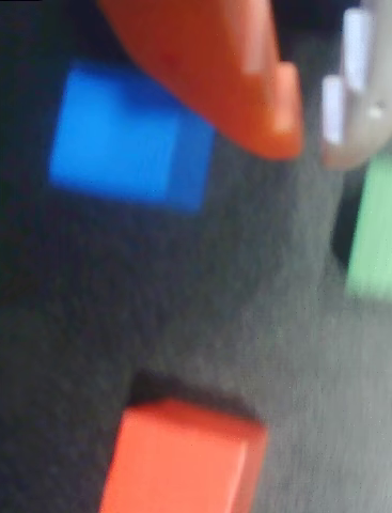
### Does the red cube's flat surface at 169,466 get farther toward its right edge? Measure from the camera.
no

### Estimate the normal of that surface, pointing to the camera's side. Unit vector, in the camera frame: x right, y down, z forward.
[-0.28, -0.15, -0.95]

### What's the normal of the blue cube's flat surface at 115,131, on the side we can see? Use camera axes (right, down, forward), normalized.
[-0.29, 0.00, -0.96]

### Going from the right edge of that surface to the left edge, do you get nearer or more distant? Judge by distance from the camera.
more distant

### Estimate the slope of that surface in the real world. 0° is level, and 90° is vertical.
4°

